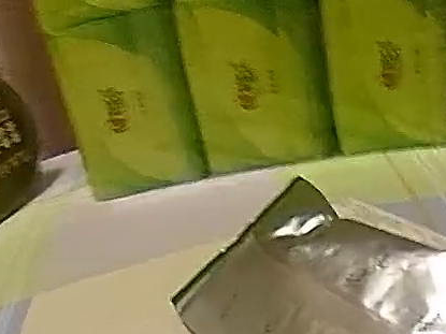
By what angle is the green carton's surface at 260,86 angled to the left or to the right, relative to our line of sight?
2° left
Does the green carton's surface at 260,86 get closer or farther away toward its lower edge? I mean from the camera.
Farther away
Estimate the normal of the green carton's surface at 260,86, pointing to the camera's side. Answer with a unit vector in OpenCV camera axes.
(-0.07, 0.35, -0.93)
